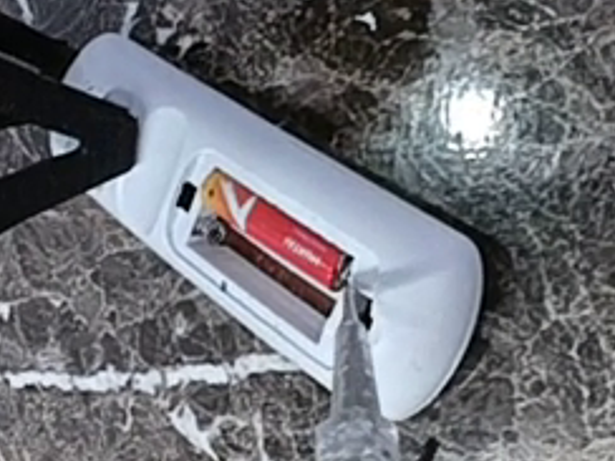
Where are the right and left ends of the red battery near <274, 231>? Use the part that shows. <346, 279> and <204, 182>
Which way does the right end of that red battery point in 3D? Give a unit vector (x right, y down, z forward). x=0.72, y=0.47, z=-0.52
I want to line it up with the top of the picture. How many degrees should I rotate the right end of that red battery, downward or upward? turn it up by 34 degrees
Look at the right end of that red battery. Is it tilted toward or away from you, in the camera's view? toward
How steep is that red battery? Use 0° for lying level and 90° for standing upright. 0 degrees
